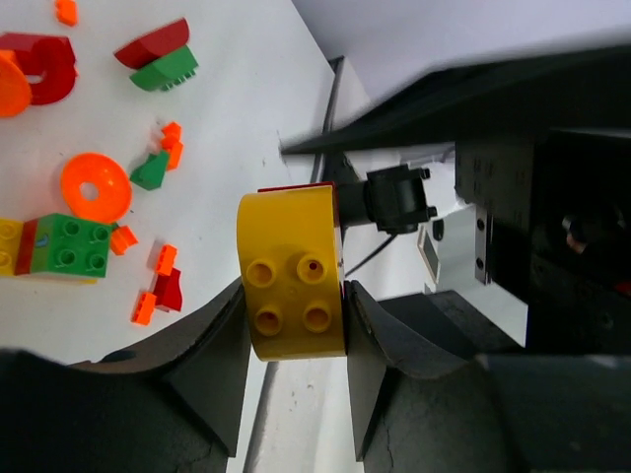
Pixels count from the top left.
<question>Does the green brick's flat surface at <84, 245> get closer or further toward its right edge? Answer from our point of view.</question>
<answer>Further.</answer>
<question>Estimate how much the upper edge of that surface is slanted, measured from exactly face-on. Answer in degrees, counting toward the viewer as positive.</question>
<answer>-5</answer>
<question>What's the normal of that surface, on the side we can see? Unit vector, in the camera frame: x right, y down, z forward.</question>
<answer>[0.81, -0.10, -0.58]</answer>
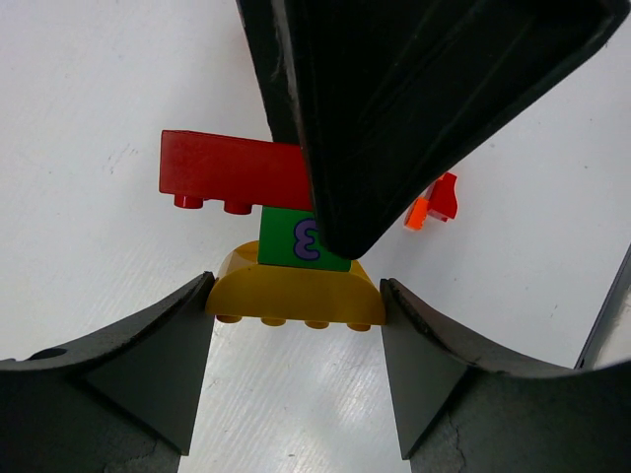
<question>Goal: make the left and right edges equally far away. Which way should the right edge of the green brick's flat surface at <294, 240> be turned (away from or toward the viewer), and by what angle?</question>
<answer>Turn it toward the viewer by 2 degrees.</answer>
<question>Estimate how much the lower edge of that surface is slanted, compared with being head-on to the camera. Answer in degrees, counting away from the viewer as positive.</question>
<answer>14</answer>
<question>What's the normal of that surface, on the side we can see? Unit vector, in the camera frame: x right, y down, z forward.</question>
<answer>[0.09, 0.22, -0.97]</answer>
